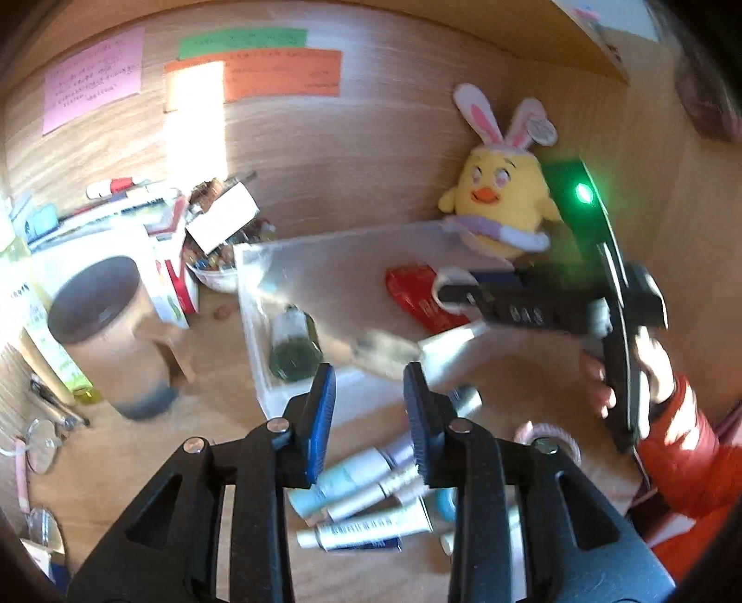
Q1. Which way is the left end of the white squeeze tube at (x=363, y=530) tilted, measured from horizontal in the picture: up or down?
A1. Down

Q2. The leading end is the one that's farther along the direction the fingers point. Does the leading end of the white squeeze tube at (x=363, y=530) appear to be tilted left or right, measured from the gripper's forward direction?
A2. Right

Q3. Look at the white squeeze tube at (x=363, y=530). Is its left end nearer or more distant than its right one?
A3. Nearer

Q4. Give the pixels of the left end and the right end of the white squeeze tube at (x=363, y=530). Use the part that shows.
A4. (x=297, y=539) and (x=428, y=514)

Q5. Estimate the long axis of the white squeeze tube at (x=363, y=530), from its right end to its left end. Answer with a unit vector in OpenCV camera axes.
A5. [-0.96, 0.02, -0.30]

